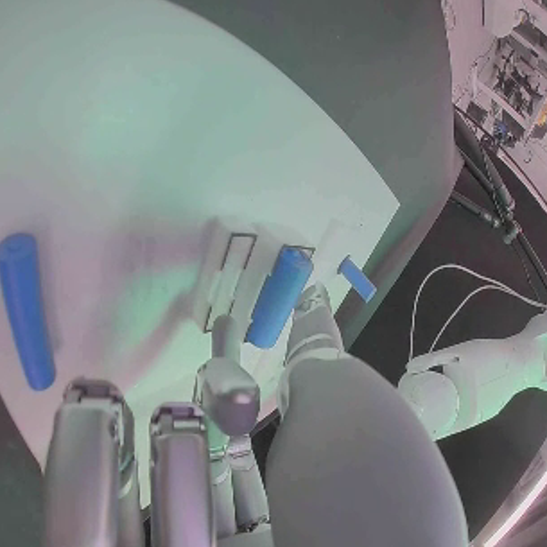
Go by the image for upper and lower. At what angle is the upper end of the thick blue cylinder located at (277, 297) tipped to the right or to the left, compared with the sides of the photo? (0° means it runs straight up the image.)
Right by 24°.
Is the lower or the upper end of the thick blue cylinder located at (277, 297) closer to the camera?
Upper.
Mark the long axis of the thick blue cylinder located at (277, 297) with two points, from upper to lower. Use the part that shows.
(299, 248) and (256, 346)
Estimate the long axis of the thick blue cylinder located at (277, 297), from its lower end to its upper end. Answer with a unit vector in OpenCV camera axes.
(0.44, -0.83, -0.34)
